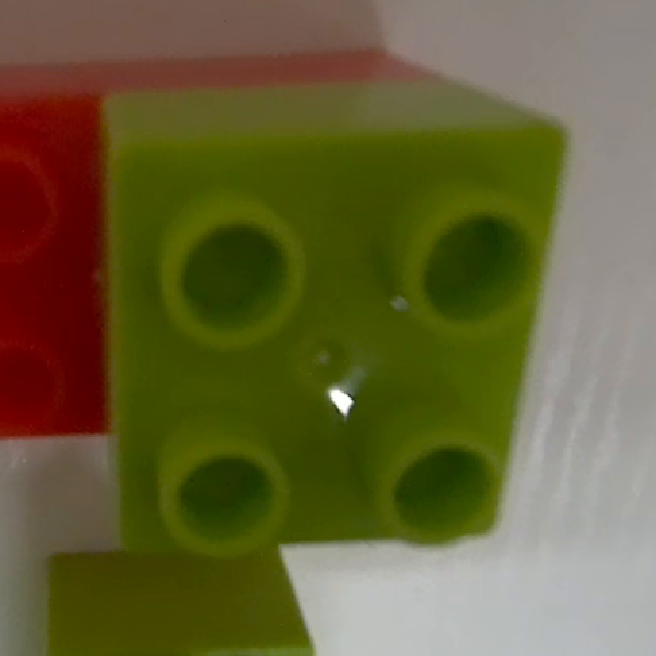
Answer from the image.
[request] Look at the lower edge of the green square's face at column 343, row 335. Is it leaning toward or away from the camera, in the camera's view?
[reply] Away.
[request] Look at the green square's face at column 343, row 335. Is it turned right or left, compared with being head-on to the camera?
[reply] Right.
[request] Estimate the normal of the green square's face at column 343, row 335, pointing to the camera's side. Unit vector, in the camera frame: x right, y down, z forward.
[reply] (0.27, 0.31, -0.91)
